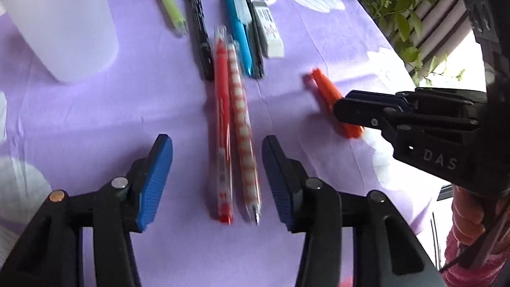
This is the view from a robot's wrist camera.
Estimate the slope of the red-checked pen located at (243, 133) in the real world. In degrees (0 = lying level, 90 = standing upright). 2 degrees
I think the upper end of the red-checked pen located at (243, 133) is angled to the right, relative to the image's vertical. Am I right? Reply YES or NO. NO
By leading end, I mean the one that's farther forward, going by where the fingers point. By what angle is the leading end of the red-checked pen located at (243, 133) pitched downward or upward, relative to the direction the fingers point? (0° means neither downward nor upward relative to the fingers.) 47 degrees up
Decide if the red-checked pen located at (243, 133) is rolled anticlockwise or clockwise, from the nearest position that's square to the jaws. anticlockwise
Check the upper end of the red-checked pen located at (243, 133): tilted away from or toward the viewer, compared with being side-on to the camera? away
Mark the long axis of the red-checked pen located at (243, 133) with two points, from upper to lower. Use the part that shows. (229, 40) and (255, 224)
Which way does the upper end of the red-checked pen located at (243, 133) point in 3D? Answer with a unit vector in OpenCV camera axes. [-0.15, -0.97, 0.19]
